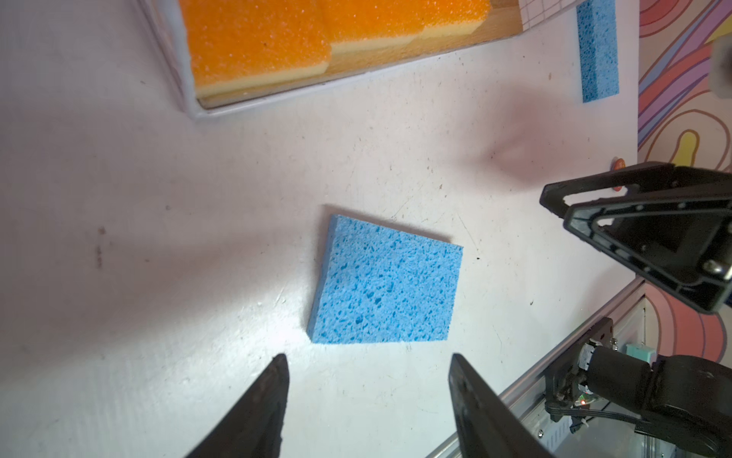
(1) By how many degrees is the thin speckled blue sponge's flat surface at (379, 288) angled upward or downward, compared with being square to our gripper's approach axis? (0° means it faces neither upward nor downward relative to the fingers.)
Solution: 23 degrees up
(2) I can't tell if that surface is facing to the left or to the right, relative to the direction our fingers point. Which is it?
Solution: right
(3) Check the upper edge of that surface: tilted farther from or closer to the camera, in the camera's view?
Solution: closer
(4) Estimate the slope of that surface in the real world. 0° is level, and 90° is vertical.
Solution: 1 degree
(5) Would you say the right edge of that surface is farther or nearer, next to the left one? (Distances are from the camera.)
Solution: farther
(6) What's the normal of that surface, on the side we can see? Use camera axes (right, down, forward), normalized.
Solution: (0.49, 0.07, -0.87)
